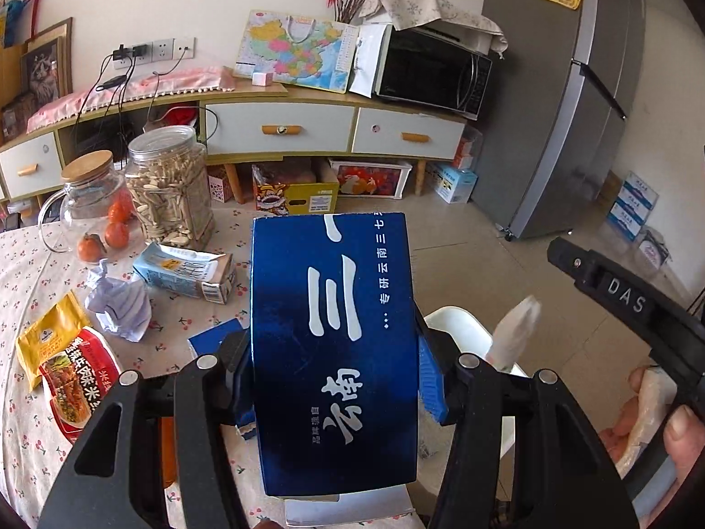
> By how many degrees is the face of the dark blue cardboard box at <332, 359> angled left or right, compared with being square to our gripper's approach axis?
2° right.
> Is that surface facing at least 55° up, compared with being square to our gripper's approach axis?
No.
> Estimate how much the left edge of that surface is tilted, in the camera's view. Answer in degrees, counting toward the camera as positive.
1
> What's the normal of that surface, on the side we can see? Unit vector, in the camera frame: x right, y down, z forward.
(0.09, -0.31, -0.95)
